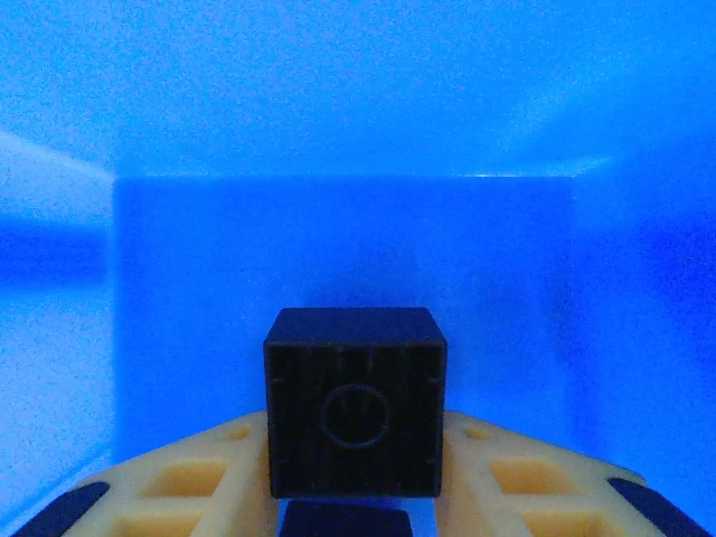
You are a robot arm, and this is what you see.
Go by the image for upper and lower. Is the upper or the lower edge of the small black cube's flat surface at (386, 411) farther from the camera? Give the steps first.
Normal (right, down, forward): (0.00, 0.12, -0.99)
Result: Lower
